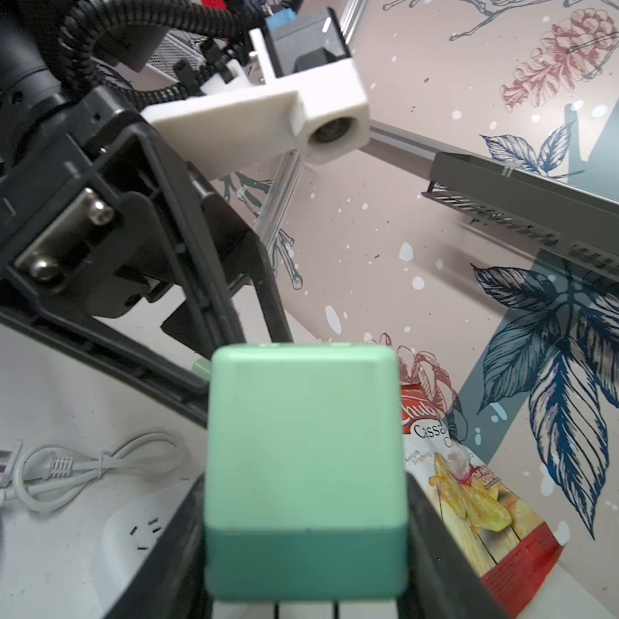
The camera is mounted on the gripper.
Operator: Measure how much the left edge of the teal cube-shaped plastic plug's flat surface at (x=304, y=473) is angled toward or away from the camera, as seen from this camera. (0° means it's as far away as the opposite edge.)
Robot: 2° toward
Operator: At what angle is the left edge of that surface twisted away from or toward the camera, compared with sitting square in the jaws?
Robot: 1° toward
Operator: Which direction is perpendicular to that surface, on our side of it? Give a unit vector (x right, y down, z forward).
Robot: (0.04, -0.11, -0.99)
